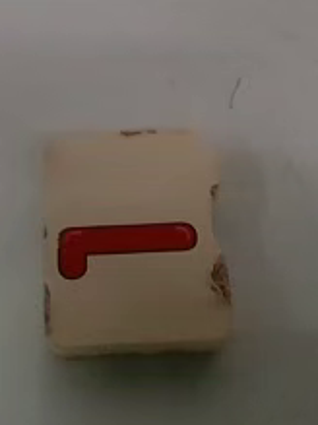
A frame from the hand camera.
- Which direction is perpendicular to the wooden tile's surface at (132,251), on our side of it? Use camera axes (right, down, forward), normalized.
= x=0.00, y=-0.48, z=-0.88
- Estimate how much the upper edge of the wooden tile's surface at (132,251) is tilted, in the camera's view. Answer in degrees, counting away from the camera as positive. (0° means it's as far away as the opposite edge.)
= 26
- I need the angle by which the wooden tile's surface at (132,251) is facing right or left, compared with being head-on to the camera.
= Left by 2°
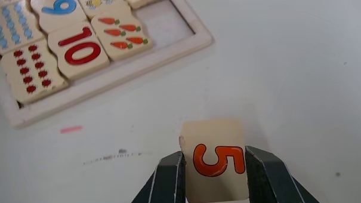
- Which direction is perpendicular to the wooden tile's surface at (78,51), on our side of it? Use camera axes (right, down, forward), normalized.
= x=-0.01, y=-0.48, z=-0.88
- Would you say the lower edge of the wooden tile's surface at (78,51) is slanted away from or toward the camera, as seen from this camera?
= Toward
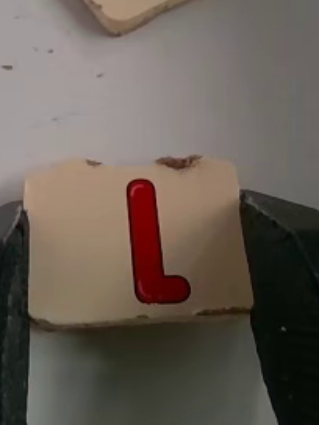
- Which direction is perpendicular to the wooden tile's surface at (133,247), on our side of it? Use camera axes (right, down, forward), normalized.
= x=0.10, y=-0.35, z=-0.93
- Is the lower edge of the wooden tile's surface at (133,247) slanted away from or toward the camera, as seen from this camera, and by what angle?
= Toward by 17°
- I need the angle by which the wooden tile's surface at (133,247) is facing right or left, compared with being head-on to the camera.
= Right by 4°
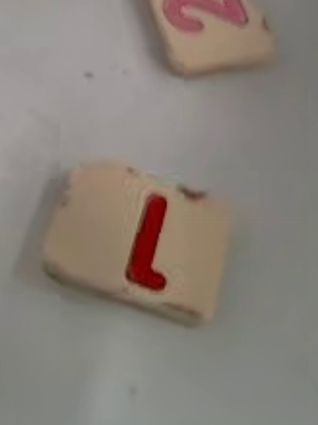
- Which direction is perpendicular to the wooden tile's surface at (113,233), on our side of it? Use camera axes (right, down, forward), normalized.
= x=0.18, y=-0.47, z=-0.86
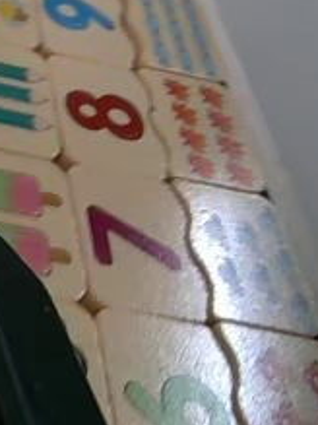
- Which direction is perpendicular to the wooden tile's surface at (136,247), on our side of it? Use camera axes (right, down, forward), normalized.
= x=0.54, y=-0.51, z=-0.67
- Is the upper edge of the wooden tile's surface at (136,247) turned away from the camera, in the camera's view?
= Yes
